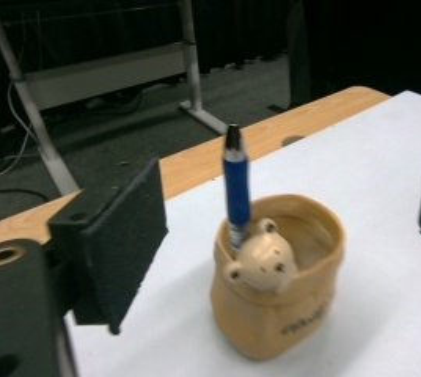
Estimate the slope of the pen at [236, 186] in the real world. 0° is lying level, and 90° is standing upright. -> 88°
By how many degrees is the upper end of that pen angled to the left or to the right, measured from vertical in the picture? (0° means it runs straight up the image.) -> Left by 4°
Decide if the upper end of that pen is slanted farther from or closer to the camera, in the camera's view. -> Closer
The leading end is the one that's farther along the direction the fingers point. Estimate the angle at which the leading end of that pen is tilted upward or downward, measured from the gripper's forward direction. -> Down by 68°
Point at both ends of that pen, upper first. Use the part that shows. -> [232, 124] and [241, 246]
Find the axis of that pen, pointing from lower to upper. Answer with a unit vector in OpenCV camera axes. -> [-0.10, -0.77, -0.63]
